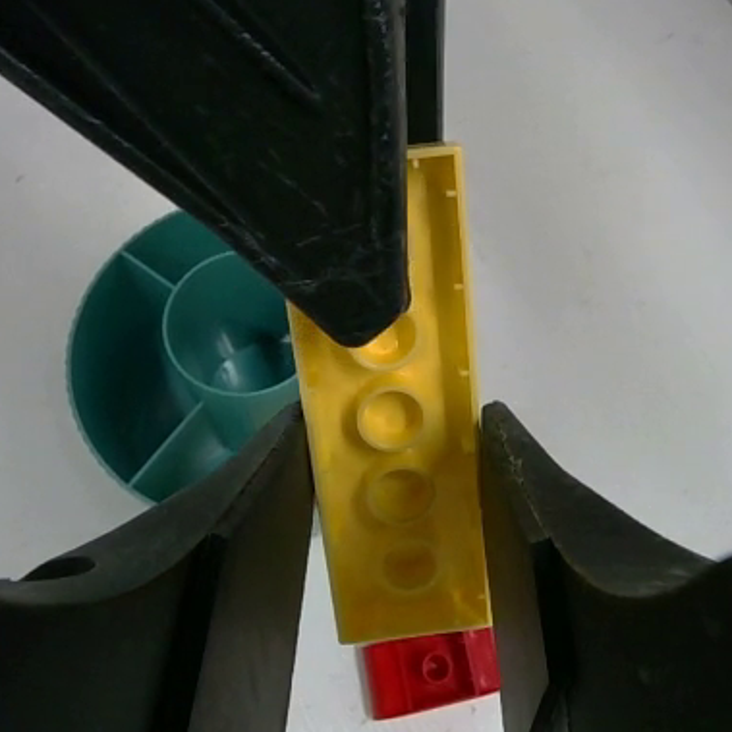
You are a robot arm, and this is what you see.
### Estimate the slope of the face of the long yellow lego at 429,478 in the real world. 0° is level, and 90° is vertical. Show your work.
Normal (right, down, forward): (0.04, 0.32, -0.95)
Up: (0.01, -0.36, -0.93)
Result: 40 degrees.

